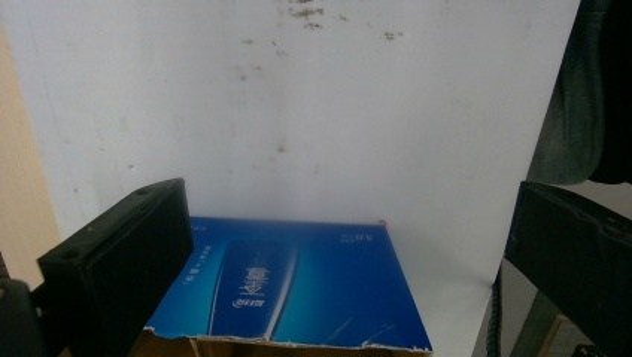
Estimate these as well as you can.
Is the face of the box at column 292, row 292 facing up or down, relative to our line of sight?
Up

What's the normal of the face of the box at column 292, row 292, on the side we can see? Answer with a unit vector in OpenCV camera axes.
(0.06, -0.93, -0.35)

